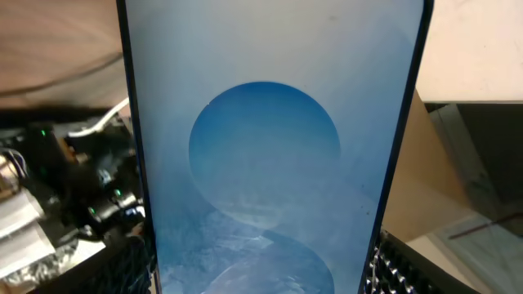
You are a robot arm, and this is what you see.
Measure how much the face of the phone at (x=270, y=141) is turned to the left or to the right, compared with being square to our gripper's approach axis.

0 degrees

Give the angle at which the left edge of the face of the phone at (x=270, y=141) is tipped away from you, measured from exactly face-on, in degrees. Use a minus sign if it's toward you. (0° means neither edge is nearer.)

-1

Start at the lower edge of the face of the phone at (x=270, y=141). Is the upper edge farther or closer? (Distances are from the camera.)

Closer

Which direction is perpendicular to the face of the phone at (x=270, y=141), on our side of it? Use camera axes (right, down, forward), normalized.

(-0.01, 0.32, -0.95)

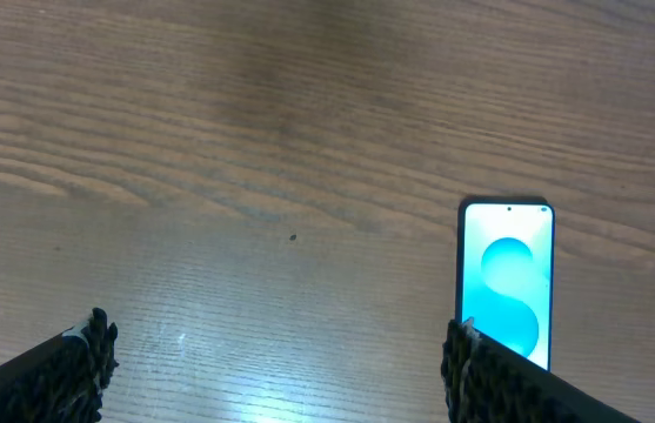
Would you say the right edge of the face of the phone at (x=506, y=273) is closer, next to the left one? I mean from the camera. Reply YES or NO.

NO

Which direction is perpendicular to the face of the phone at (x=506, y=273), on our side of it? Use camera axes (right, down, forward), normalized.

(0.14, 0.01, -0.99)

